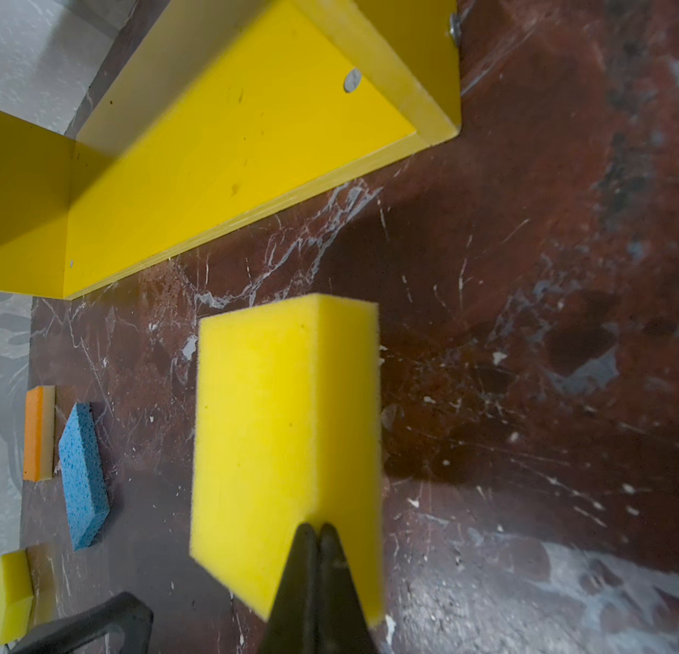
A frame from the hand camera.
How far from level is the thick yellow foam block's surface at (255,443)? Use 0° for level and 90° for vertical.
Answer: 5 deg
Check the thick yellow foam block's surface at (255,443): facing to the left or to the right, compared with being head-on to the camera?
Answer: Left
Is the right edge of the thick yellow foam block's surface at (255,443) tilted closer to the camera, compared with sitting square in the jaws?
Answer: Yes
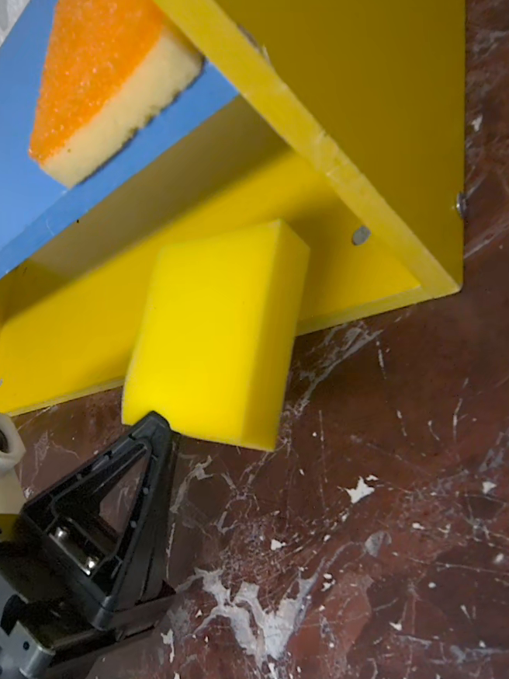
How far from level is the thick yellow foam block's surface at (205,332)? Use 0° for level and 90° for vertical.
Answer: 11 deg
